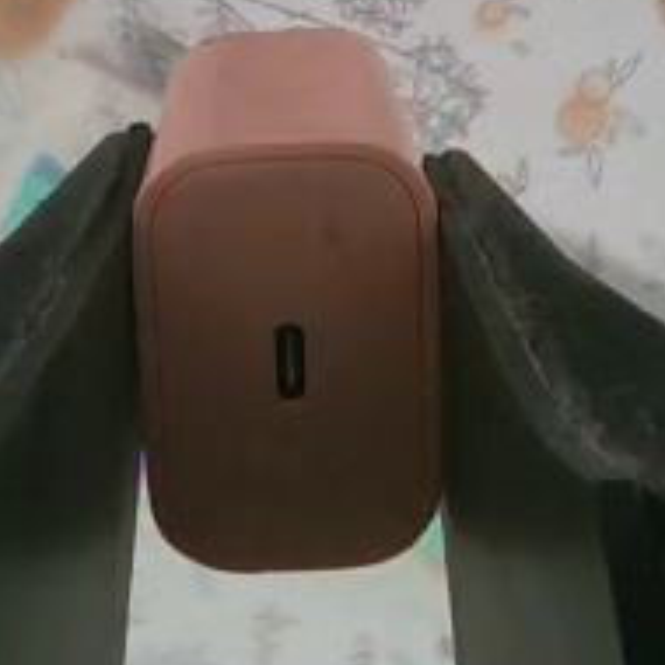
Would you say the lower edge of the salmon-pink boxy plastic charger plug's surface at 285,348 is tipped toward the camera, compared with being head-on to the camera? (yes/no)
no
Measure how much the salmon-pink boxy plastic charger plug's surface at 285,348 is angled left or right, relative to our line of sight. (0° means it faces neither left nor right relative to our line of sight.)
3° right
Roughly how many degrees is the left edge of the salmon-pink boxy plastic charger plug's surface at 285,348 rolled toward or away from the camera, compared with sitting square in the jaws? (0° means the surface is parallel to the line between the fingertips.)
4° toward
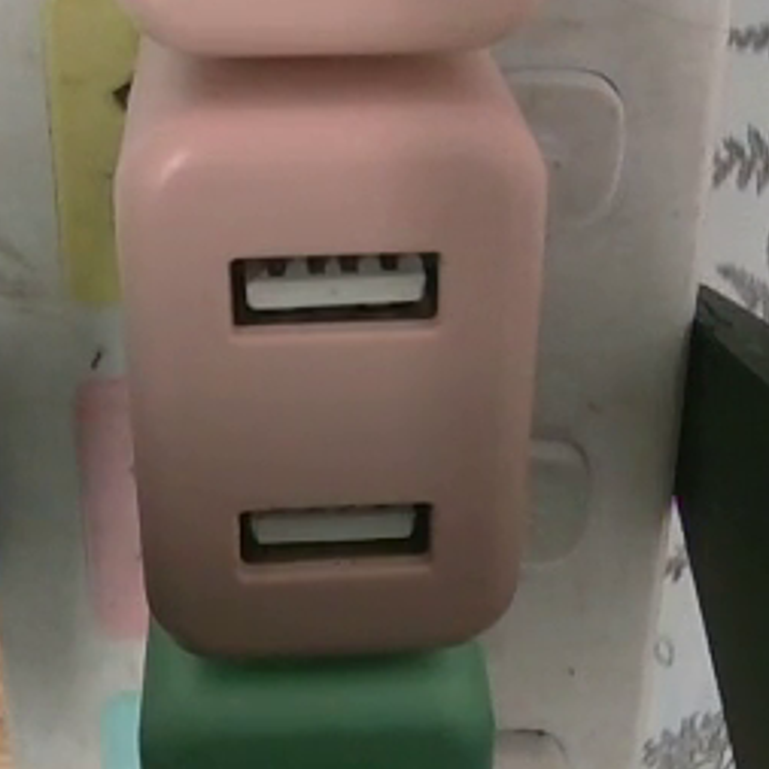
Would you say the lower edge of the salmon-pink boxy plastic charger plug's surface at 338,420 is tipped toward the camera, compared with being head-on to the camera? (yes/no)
no
